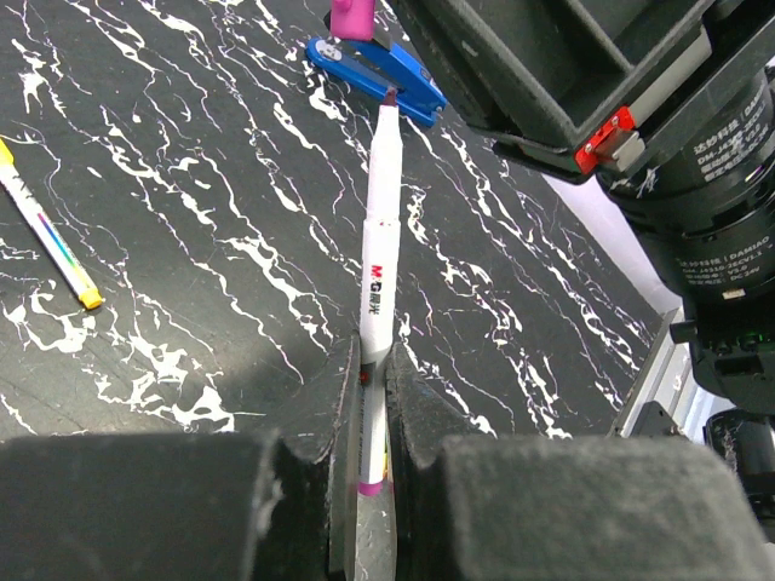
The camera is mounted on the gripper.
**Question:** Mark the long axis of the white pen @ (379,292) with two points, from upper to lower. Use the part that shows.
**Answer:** (388,88) and (370,495)

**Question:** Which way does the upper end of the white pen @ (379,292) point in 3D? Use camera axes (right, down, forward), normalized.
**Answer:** x=0.05, y=-0.93, z=-0.36

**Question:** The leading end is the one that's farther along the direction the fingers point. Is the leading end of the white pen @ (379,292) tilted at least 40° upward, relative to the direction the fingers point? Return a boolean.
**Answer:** True

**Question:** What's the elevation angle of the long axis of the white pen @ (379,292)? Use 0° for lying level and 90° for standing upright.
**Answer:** 44°

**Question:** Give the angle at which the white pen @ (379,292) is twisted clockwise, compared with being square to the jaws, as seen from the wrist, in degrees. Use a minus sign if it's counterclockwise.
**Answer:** 3

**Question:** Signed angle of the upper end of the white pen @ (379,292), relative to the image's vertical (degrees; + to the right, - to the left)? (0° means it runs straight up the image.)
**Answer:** 3

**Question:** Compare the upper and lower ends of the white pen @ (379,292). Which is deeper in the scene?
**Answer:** The lower end

